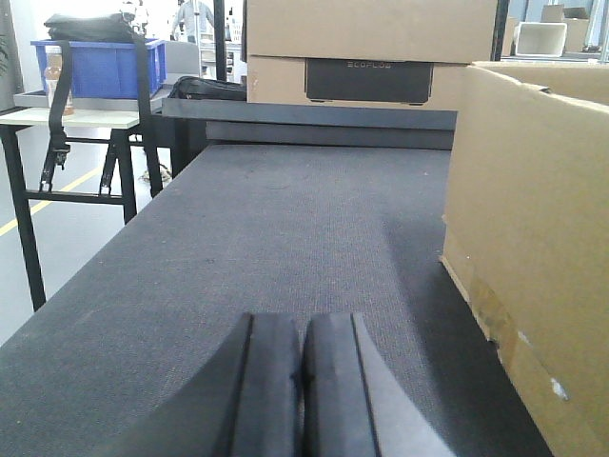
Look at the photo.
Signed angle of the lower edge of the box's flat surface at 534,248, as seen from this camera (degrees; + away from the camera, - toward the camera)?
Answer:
4
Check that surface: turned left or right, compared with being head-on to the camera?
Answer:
left
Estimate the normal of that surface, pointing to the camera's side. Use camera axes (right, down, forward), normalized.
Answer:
x=-1.00, y=0.01, z=0.02
